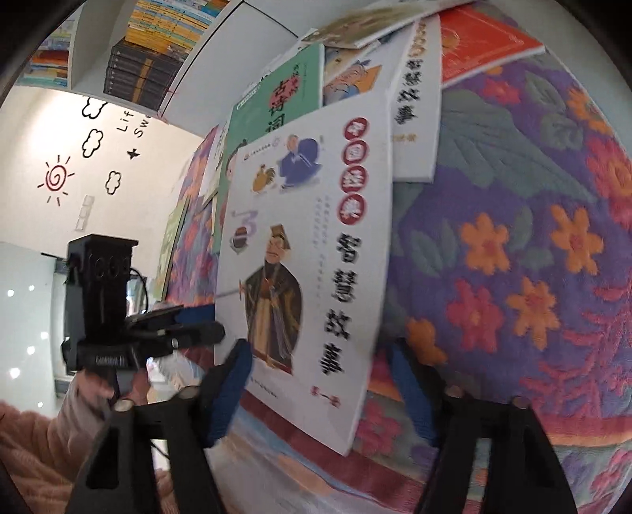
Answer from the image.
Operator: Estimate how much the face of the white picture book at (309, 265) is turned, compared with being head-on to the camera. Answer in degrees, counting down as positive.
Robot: -9
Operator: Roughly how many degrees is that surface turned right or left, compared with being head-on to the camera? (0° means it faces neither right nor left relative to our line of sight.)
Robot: 42° left
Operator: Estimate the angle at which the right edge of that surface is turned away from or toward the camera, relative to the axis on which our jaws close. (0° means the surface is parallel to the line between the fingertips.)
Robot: 40° toward
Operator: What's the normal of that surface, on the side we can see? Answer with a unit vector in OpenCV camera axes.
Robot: (-0.65, -0.15, -0.75)
